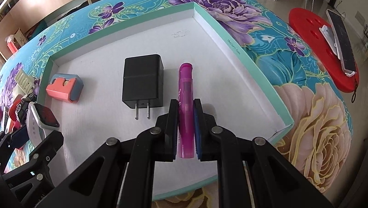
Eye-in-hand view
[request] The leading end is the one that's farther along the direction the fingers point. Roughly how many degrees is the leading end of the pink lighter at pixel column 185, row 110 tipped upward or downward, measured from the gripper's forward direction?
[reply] Upward by 43°
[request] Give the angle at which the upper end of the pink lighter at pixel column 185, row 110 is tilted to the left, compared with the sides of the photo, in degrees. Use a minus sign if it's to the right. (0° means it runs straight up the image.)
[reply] 1
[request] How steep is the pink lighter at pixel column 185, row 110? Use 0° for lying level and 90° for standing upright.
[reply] 4°
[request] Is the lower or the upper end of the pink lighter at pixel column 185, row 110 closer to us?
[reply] The lower end
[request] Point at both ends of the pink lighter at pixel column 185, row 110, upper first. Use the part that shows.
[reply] column 184, row 63 and column 186, row 158
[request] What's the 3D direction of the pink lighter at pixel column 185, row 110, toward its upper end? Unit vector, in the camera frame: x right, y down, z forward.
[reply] (-0.01, -0.95, 0.30)
